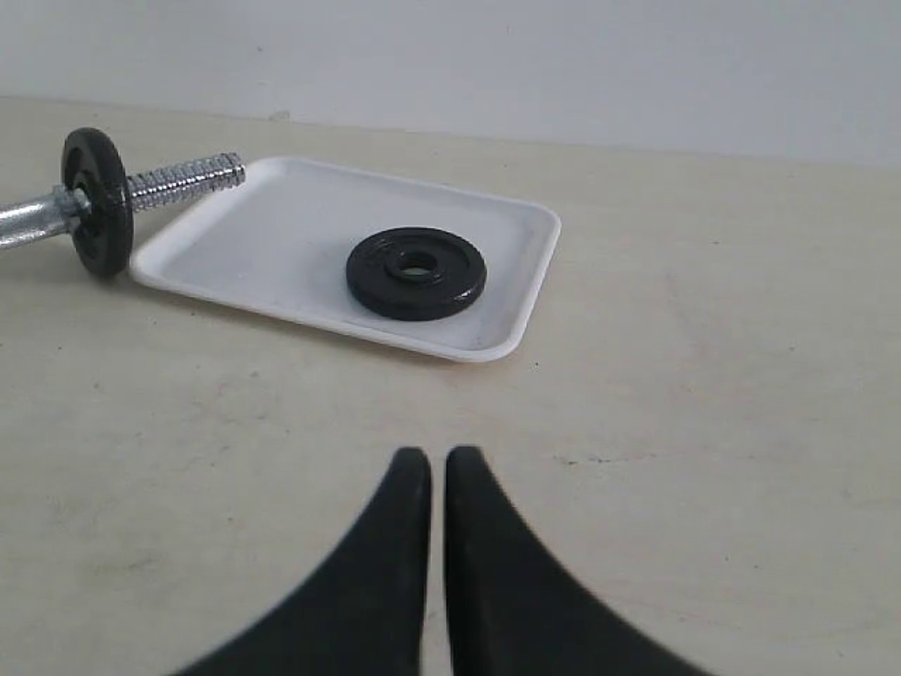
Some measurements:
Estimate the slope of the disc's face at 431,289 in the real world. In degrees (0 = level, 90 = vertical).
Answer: 2°
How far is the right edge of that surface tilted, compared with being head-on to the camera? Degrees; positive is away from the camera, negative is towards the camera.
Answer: 2
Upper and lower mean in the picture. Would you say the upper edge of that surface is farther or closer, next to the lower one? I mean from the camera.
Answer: farther
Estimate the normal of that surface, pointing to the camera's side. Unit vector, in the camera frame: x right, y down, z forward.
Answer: [0.04, -0.76, -0.65]
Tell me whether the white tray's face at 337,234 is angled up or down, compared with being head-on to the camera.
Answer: up
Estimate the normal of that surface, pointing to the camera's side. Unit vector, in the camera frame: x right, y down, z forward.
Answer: [0.04, -0.78, -0.63]
